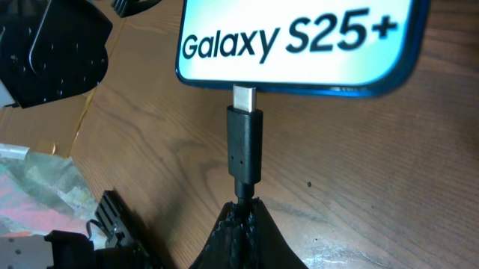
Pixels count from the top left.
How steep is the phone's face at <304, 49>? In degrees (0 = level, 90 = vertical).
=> 11°
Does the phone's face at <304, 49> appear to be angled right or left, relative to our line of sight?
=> left
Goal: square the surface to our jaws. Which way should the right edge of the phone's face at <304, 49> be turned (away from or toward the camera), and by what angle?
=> turn it 38° away from the camera
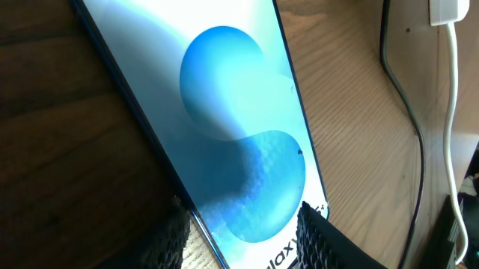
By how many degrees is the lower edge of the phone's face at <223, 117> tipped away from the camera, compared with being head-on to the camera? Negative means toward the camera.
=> 3
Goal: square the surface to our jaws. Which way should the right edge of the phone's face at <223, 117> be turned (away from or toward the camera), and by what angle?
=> turn it 37° toward the camera
